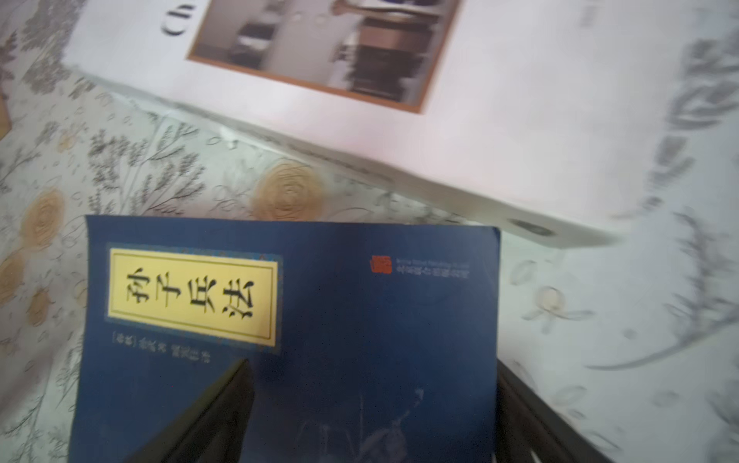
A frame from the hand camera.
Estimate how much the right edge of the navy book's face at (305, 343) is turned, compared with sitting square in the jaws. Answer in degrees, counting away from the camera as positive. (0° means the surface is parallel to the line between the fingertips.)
-16
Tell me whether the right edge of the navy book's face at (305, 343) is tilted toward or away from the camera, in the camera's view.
Toward.
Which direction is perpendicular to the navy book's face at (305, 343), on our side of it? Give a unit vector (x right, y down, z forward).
(-0.26, -0.04, -0.96)
